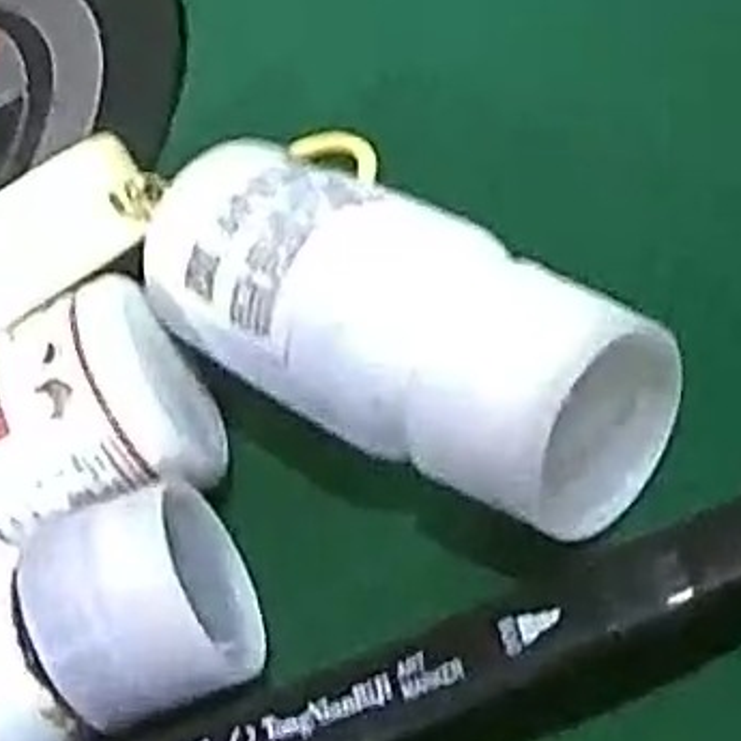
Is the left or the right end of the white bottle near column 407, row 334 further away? the left end
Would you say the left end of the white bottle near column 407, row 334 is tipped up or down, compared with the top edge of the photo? up
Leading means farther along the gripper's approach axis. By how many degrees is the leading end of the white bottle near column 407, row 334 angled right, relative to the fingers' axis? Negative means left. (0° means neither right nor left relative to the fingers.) -47
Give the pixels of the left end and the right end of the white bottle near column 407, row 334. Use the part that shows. column 158, row 203 and column 658, row 462
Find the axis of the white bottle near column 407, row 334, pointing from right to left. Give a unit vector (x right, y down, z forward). (-0.73, -0.40, 0.56)
